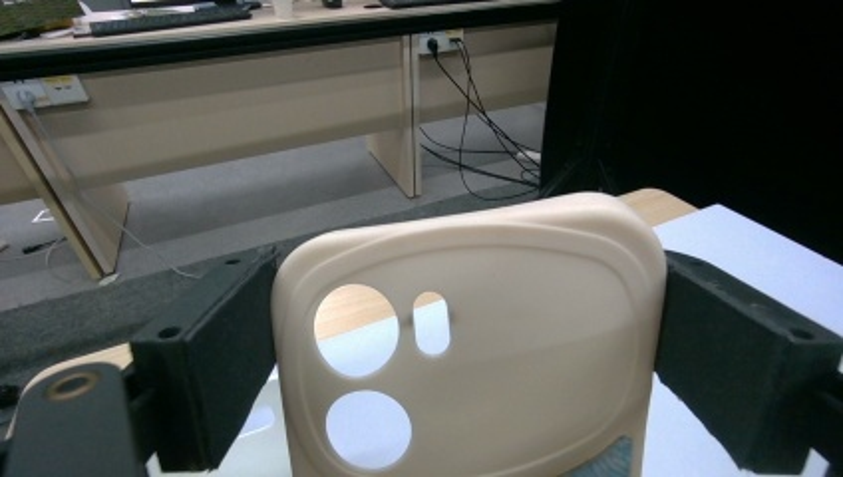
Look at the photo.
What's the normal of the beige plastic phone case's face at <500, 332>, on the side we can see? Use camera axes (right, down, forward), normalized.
[0.00, 0.18, -0.98]
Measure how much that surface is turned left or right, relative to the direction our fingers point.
0°
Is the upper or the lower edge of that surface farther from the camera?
The lower edge
